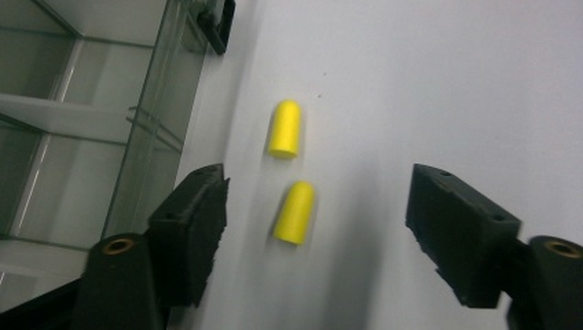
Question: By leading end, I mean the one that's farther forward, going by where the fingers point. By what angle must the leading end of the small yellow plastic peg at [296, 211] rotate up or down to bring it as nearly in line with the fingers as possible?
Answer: Turn it 50 deg down

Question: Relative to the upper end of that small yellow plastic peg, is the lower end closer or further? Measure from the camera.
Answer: Closer

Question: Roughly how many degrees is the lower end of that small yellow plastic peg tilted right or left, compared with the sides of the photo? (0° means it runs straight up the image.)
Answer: 17 deg left

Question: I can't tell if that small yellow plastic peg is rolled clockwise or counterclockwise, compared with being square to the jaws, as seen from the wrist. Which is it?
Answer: Clockwise

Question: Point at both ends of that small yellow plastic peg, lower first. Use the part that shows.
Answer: [287, 241] and [306, 181]

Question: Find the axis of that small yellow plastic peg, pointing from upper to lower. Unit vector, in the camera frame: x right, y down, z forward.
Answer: [-0.30, 0.88, -0.37]

